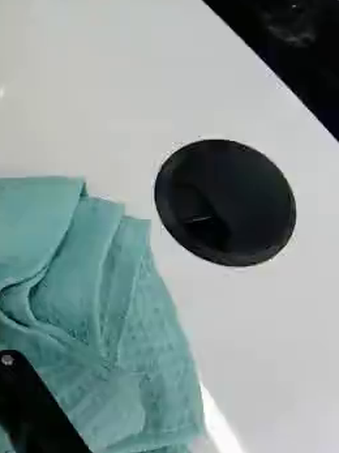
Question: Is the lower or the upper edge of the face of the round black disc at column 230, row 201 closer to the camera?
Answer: Lower.

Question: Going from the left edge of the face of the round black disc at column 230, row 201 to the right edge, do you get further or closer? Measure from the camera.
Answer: Further.

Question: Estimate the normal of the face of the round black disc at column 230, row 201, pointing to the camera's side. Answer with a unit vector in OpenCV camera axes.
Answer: (0.47, -0.24, -0.85)

